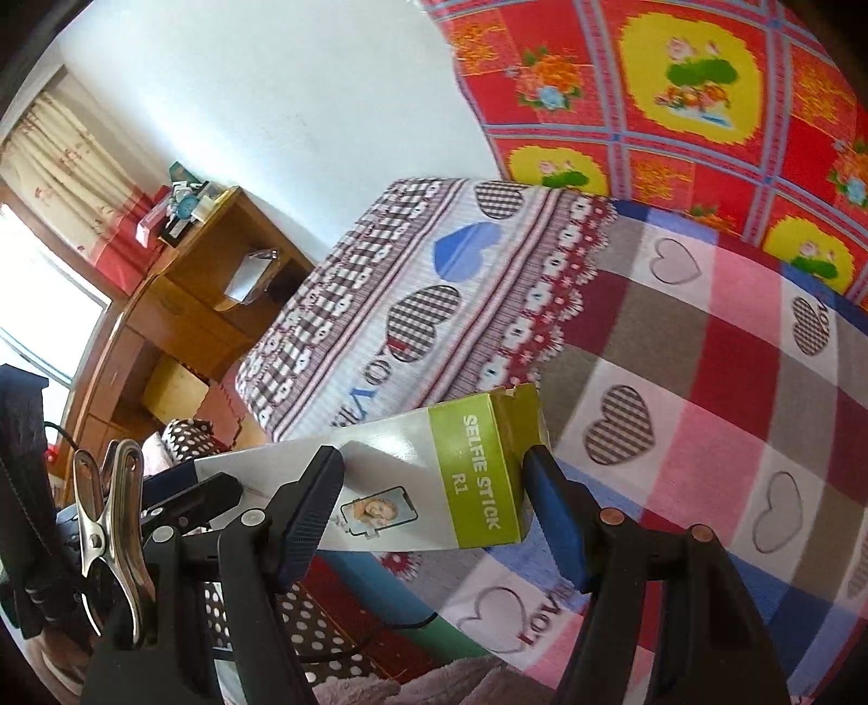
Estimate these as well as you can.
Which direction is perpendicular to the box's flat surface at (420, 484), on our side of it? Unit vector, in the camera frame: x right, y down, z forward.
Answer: (-0.37, -0.10, -0.93)
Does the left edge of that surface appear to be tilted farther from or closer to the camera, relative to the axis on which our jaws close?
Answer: Farther.
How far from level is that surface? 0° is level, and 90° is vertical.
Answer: 23°.
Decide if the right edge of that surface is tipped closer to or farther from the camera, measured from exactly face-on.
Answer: Closer.
